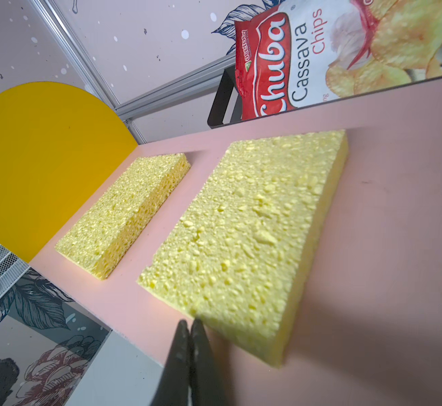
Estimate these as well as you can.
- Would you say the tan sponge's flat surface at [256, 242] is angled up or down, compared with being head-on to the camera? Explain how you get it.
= Normal (right, down, forward): (-0.36, -0.68, -0.64)
Result: up
